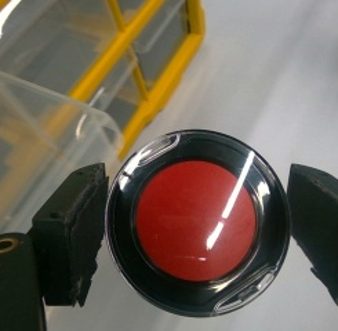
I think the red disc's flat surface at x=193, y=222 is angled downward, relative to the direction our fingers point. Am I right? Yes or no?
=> No.
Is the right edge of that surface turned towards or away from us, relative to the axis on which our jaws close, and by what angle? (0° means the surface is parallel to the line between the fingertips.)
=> 1 degree away.
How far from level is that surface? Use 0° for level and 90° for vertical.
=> 13 degrees.
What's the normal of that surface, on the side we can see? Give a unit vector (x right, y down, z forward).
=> x=0.00, y=-0.30, z=-0.95
